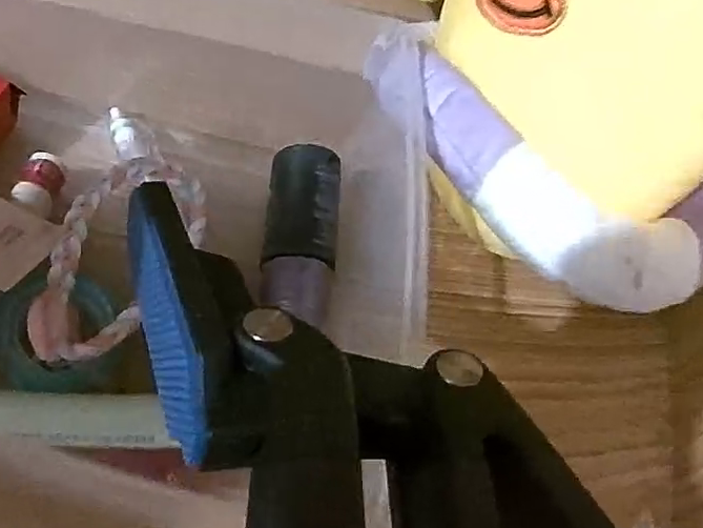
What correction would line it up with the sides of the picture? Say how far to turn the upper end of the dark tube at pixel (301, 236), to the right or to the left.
turn it left by 5°
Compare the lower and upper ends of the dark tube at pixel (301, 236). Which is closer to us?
lower
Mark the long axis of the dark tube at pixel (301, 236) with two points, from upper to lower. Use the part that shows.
(307, 143) and (291, 328)
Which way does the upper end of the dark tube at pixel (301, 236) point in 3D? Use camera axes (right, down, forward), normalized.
(0.02, -0.91, 0.41)
